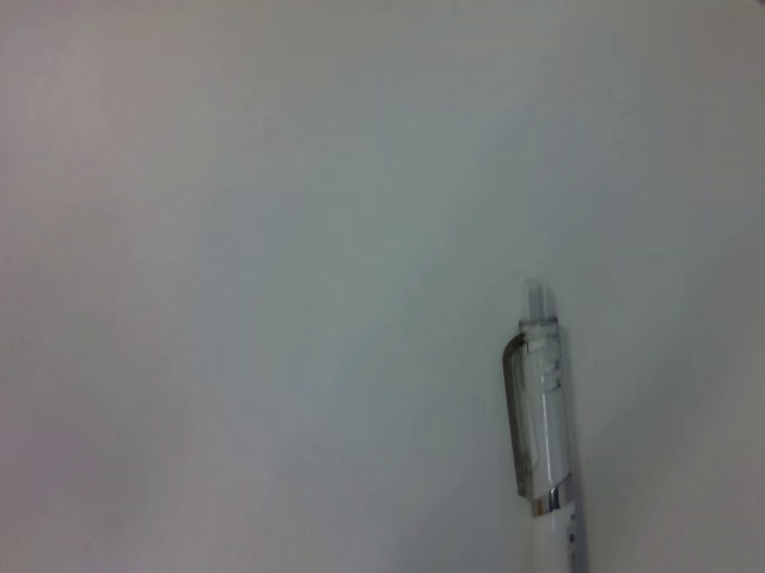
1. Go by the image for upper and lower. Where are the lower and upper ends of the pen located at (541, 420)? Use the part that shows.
(554, 572) and (529, 281)
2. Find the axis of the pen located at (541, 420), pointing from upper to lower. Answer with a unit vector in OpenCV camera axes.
x=0.06, y=0.99, z=-0.09
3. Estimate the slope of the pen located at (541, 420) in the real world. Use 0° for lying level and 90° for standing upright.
3 degrees
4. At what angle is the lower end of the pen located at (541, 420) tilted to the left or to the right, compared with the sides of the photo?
5 degrees right
